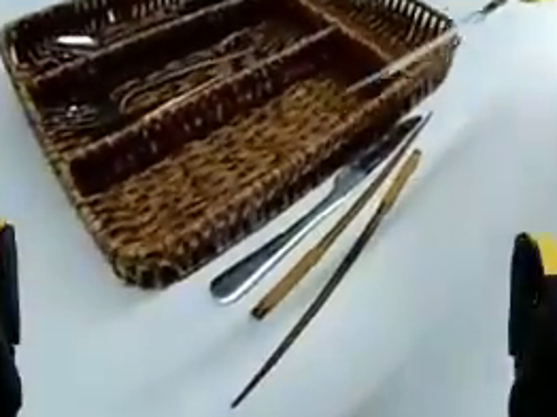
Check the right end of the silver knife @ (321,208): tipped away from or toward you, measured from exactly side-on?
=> Away from me.
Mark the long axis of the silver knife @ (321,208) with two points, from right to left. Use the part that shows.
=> (419,107) and (216,299)
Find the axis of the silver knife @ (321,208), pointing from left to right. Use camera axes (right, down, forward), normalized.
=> [0.68, -0.59, 0.43]
